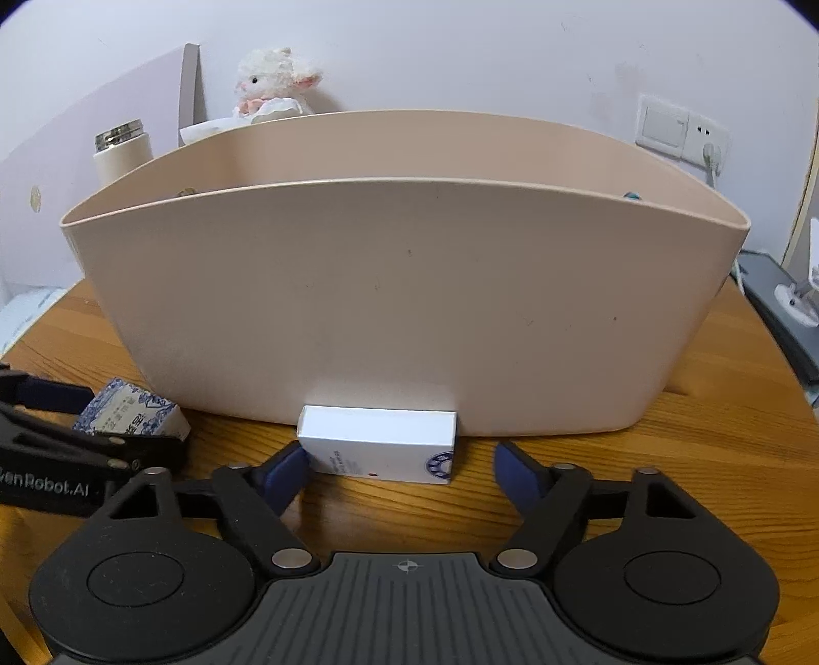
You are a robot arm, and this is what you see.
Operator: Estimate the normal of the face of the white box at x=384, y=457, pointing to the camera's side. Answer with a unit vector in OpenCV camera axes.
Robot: x=-0.08, y=0.63, z=-0.77
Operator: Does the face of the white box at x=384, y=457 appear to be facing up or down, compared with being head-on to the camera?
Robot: Down.
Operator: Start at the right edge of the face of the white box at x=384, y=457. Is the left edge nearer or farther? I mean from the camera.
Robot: Farther.
